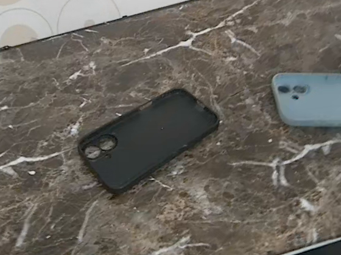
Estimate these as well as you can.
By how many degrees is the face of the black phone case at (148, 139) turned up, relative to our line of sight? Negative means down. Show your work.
Normal (right, down, forward): x=0.04, y=-0.71, z=-0.71
Result: 43
